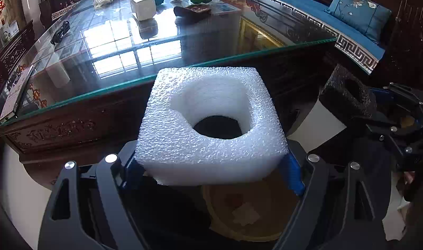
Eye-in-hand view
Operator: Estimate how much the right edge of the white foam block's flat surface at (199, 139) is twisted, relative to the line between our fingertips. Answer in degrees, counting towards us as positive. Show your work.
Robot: Normal (right, down, forward): [0.03, -0.58, -0.81]
Line between the fingertips: [1.00, 0.00, 0.01]
Result: -1
